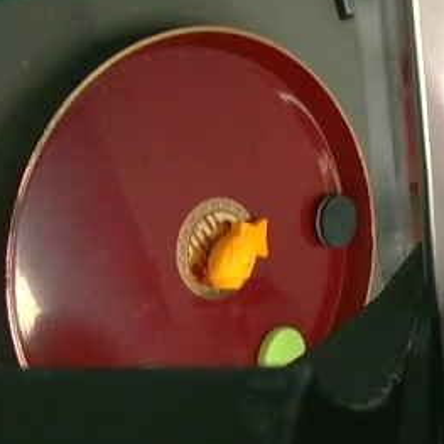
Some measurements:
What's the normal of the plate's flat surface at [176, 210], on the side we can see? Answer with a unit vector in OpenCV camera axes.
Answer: (0.65, 0.03, -0.76)
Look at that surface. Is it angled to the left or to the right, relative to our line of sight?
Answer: Right.
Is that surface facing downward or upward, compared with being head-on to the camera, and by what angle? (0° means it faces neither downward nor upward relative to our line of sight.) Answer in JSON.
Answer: {"direction": "down", "degrees": 1}
